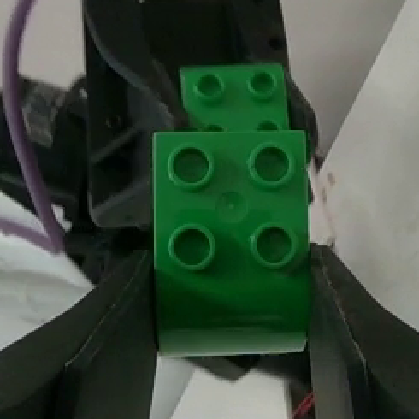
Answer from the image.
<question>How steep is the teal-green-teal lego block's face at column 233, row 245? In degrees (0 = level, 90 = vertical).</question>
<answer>74 degrees</answer>
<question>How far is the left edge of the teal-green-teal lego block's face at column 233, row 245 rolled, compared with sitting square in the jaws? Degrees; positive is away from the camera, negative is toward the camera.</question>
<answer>-2</answer>
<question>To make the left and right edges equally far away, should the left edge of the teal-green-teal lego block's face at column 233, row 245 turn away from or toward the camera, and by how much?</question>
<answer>Turn it toward the camera by 1 degree</answer>
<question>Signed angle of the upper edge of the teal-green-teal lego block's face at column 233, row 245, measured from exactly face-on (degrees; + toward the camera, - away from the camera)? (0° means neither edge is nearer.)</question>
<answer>-6</answer>
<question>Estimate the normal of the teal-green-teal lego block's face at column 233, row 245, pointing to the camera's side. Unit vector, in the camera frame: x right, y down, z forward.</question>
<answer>(-0.05, -0.16, -0.99)</answer>
